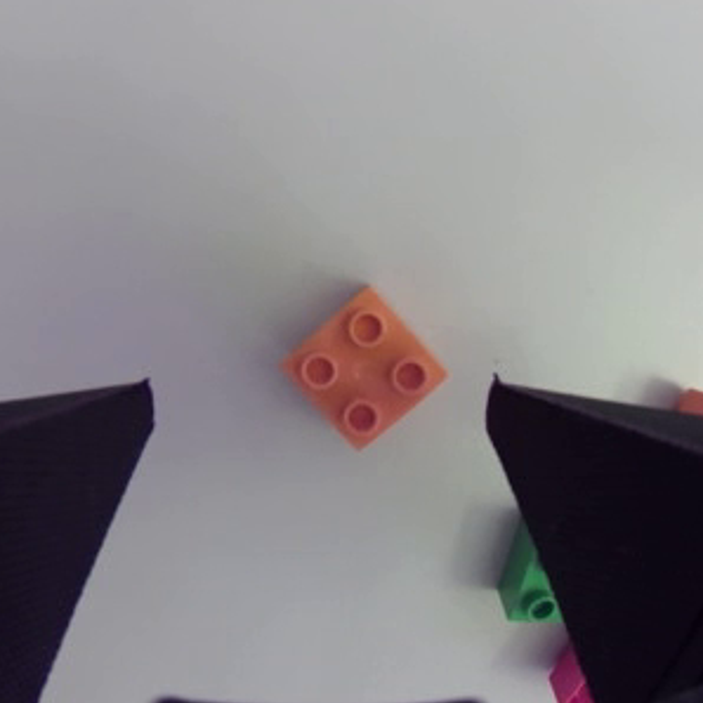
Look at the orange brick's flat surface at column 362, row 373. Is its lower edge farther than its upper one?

Yes

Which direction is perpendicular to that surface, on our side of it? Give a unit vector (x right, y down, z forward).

x=-0.04, y=0.12, z=-0.99

